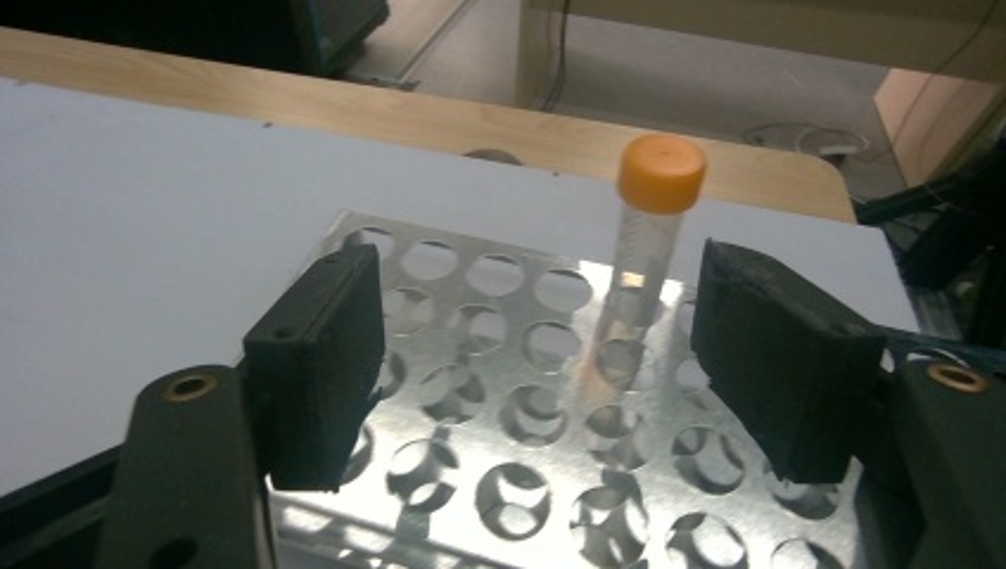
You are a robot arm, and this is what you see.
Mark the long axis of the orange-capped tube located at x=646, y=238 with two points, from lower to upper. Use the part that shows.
x=623, y=336 and x=669, y=135
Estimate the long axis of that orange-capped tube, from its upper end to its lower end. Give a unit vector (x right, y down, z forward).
(0.03, 0.68, 0.73)
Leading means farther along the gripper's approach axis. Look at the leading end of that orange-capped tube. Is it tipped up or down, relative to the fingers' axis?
Down.
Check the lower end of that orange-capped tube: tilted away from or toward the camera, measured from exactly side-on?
Away from the camera.
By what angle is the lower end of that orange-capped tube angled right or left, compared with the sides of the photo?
13 degrees left.
